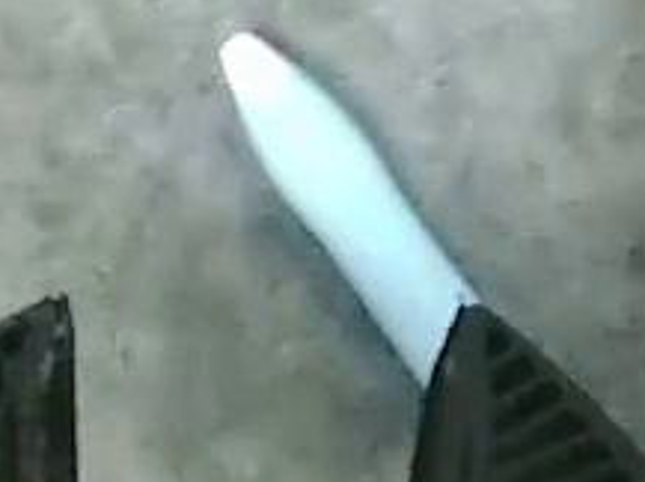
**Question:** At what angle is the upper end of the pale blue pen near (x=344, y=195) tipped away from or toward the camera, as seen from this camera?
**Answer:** 20 deg toward the camera

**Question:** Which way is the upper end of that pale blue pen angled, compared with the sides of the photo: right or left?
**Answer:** left

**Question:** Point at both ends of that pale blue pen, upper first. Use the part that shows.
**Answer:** (x=229, y=39) and (x=464, y=357)

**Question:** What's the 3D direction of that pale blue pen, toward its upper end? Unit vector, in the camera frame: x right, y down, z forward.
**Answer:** (-0.56, -0.75, -0.36)

